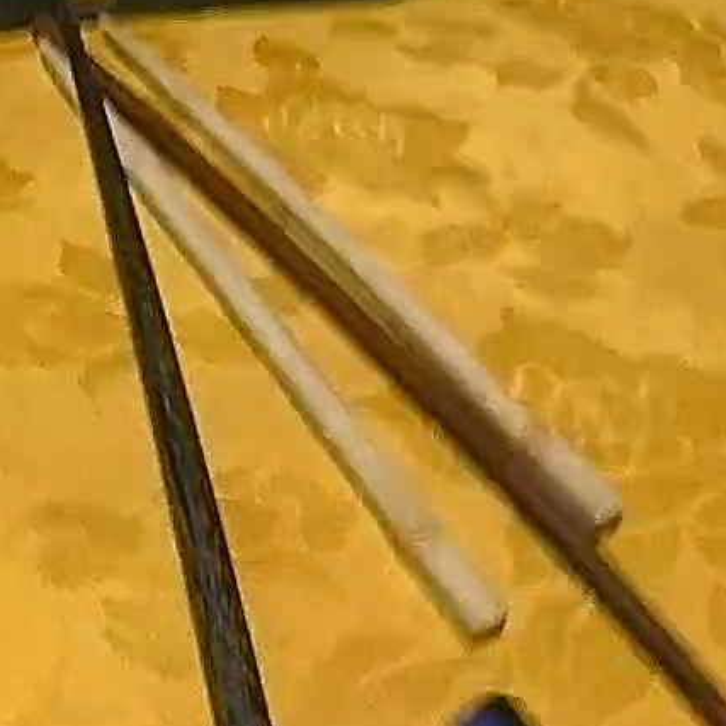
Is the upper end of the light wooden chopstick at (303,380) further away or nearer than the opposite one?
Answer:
further away
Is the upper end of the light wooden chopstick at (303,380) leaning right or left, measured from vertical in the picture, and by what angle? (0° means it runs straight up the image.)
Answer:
left by 37 degrees
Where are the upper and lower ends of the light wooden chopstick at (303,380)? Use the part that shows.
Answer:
(106,127) and (488,641)
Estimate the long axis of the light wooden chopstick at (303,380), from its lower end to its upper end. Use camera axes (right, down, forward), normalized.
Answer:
(-0.51, -0.62, 0.60)
